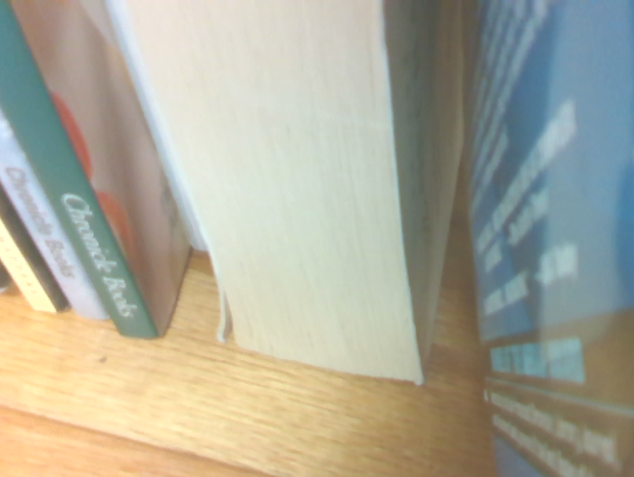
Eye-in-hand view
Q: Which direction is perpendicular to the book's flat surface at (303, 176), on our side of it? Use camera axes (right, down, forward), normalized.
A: (-0.16, 0.74, -0.65)
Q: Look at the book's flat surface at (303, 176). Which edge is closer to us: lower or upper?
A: upper
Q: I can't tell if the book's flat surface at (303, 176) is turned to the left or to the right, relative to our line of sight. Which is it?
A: left
